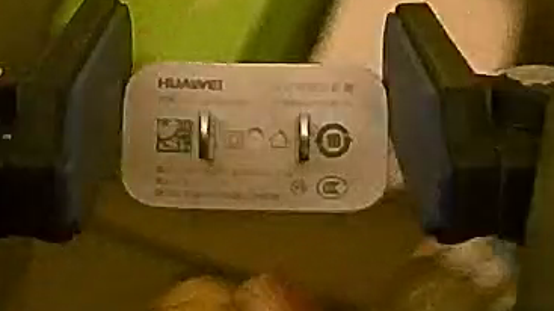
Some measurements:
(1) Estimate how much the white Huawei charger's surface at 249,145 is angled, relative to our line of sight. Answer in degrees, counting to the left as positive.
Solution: 1
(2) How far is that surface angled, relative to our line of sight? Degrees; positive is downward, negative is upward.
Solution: 0
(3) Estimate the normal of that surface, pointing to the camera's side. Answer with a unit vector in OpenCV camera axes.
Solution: (0.00, 0.00, -1.00)
